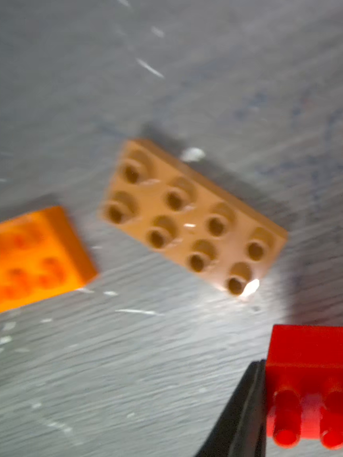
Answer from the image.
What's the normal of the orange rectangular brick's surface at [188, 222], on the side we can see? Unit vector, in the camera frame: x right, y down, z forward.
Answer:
x=-0.49, y=0.29, z=-0.82
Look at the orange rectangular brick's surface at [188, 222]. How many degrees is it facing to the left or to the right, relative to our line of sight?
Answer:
28 degrees to the left
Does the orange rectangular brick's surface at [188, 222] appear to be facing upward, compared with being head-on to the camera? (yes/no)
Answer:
no
